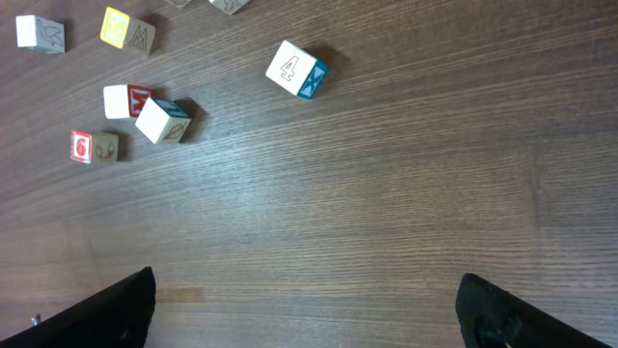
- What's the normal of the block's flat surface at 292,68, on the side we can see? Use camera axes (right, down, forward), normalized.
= [-0.34, 0.13, -0.93]
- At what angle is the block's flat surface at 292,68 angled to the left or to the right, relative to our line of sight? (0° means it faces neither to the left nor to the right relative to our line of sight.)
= Left by 23 deg
